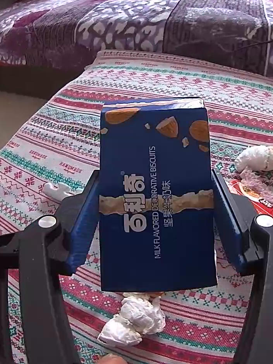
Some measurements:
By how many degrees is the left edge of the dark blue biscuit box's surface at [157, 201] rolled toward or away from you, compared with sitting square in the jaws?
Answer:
1 degree away from me
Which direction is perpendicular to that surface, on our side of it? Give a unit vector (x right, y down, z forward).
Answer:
[-0.08, -0.04, -1.00]
